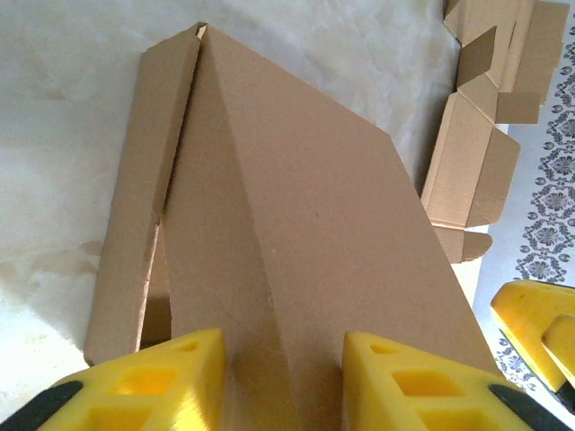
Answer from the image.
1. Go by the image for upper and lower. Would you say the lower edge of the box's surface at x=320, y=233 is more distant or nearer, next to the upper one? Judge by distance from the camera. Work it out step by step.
Normal (right, down, forward): [0.67, -0.46, -0.57]
Result: Nearer.
